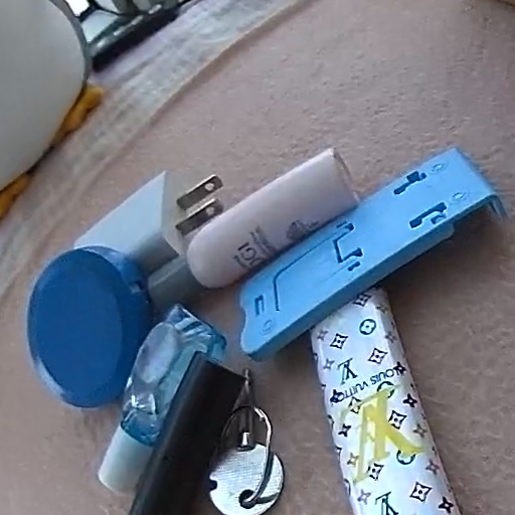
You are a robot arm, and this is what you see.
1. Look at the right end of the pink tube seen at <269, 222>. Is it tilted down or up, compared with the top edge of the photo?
up
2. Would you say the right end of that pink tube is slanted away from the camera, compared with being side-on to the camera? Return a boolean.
false
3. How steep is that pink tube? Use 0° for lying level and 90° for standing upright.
3 degrees
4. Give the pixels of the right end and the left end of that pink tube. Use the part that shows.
<349, 174> and <193, 274>
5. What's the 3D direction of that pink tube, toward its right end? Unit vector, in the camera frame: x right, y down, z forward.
[0.82, -0.48, -0.32]
